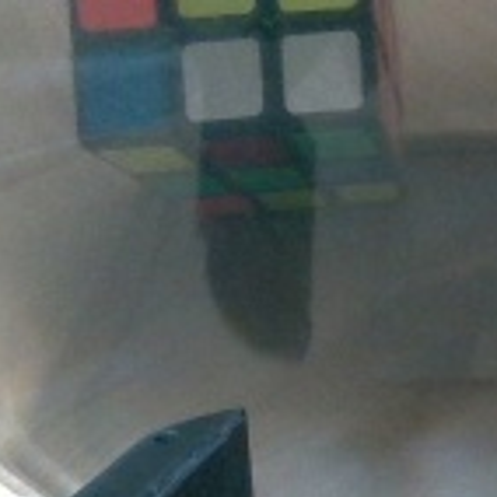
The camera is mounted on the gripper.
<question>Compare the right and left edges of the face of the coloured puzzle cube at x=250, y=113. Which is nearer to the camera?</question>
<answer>right</answer>
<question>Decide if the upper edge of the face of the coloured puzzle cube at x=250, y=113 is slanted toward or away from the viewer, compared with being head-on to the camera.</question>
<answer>toward</answer>
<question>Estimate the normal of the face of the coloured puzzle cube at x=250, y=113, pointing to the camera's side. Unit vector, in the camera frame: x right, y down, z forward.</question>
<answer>x=-0.20, y=0.69, z=-0.70</answer>
